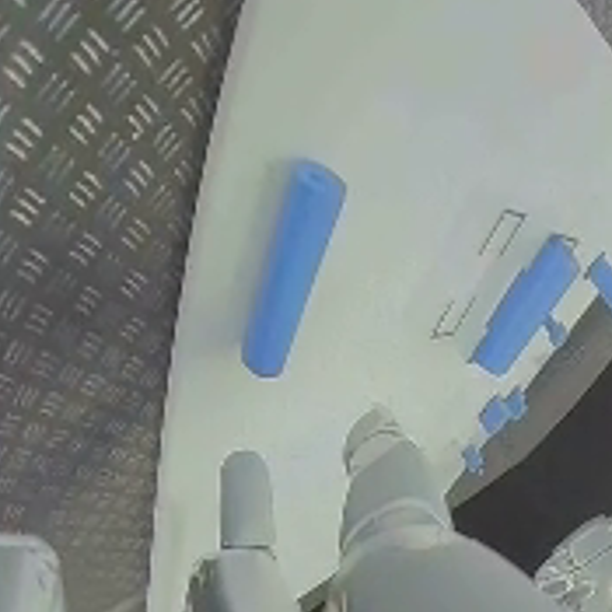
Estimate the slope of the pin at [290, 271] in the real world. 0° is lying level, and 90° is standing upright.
3°.
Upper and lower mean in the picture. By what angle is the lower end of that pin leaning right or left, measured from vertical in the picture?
Left by 18°.
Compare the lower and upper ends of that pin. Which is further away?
Lower.
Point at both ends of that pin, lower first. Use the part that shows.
[259, 375] and [325, 167]
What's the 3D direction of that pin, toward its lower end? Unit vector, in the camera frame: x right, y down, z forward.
[-0.32, 0.75, 0.58]
